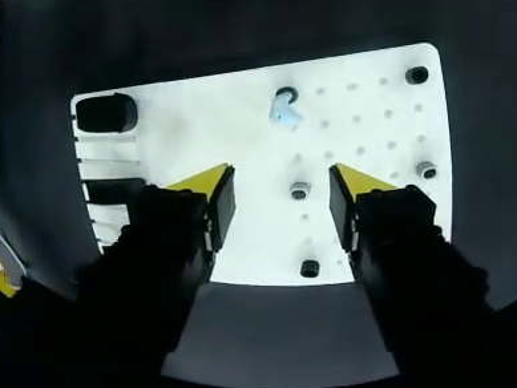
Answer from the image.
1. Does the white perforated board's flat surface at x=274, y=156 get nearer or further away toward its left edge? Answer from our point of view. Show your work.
Normal (right, down, forward): x=-0.25, y=0.32, z=-0.91
Result: Further away.
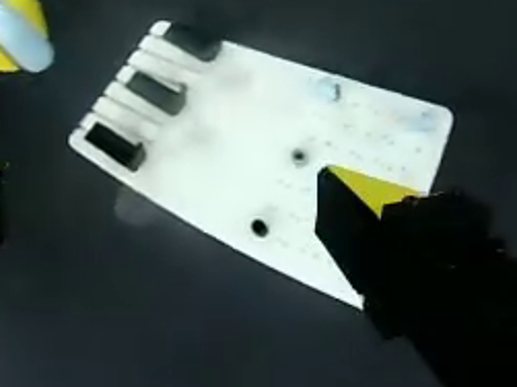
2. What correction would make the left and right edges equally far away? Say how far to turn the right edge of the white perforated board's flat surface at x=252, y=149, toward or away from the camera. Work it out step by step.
Normal (right, down, forward): x=-0.20, y=-0.30, z=-0.93
Result: Turn it away from the camera by 13 degrees.
